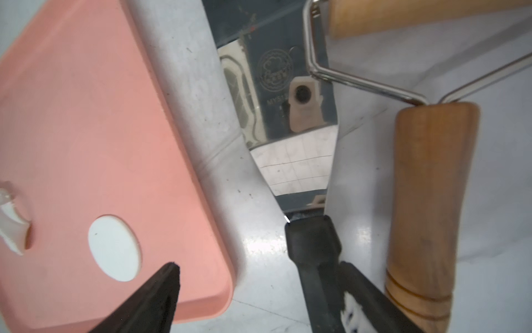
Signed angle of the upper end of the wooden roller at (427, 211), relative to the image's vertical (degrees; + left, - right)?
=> -5
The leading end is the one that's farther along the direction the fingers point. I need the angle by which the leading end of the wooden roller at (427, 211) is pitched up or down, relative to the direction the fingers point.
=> Up by 73 deg.
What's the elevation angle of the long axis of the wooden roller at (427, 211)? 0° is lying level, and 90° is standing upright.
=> 1 deg.
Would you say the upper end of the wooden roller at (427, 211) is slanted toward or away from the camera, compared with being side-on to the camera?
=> Toward the camera.
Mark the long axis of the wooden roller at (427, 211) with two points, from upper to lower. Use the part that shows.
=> (437, 104) and (415, 327)
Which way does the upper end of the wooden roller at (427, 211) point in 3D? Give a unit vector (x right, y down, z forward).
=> [-0.04, -0.99, -0.15]
